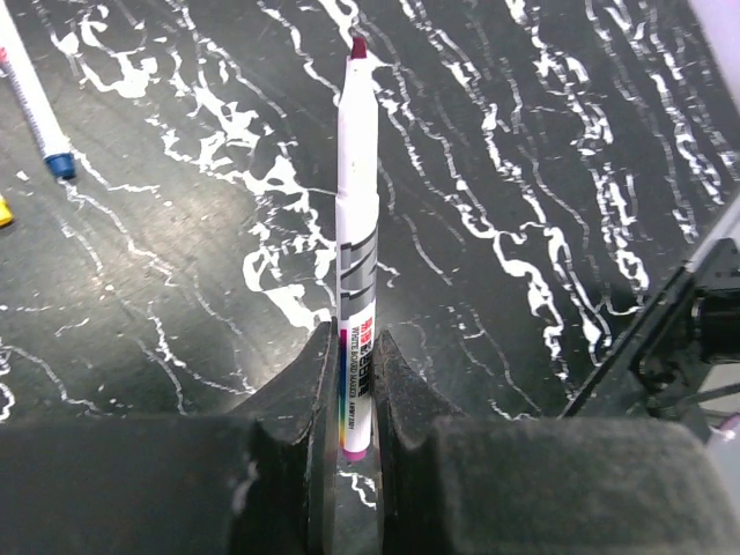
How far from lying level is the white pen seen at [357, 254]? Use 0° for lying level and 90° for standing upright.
36°
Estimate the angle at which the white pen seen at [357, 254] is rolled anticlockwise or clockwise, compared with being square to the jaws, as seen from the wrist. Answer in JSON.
{"direction": "clockwise", "degrees": 1}
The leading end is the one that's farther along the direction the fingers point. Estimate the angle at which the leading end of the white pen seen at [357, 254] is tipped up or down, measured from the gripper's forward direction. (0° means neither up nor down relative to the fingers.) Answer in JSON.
{"direction": "up", "degrees": 73}
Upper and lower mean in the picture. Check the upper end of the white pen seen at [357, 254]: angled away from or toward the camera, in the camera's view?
toward
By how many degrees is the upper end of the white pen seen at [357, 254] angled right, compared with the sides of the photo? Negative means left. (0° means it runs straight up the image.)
1
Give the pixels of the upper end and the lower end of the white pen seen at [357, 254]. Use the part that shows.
[360, 38] and [354, 460]
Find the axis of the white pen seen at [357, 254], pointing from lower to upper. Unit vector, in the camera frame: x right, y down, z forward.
x=0.03, y=-0.84, z=-0.54
